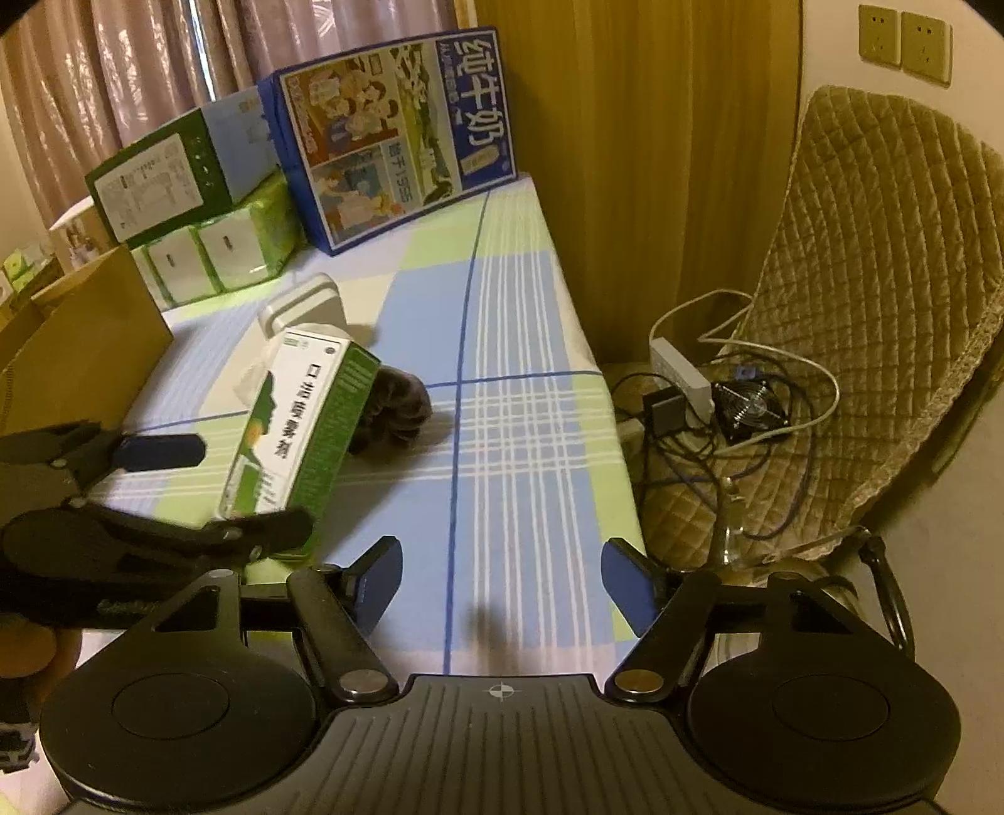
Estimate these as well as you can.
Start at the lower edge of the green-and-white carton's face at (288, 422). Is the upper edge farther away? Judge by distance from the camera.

yes

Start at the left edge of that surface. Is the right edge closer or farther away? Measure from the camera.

closer

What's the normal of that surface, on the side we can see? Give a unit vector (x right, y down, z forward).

[-0.31, -0.30, -0.90]

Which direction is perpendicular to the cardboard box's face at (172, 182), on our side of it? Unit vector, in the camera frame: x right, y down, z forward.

[0.04, 0.70, -0.71]

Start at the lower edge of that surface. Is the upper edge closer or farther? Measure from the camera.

closer

